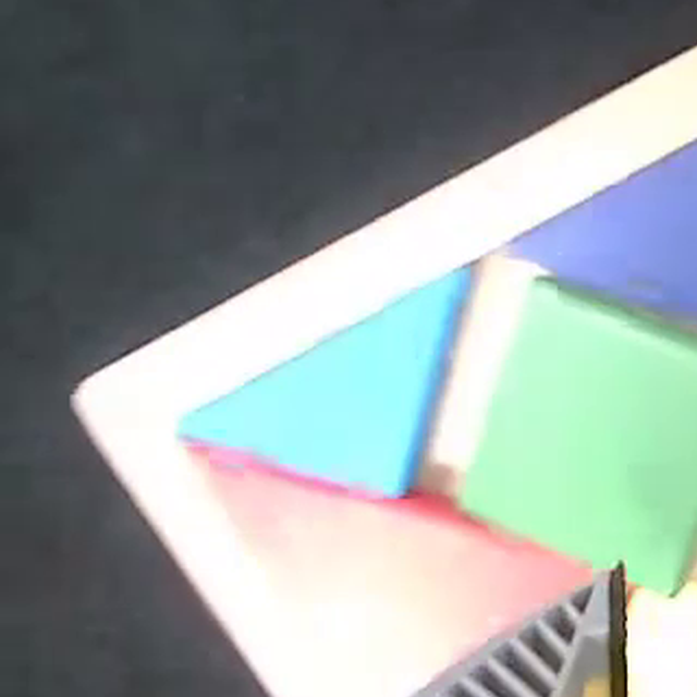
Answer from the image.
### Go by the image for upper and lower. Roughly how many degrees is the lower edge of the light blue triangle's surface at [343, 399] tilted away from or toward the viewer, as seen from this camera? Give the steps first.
Normal (right, down, forward): [-0.33, 0.08, -0.94]
Result: away by 8 degrees

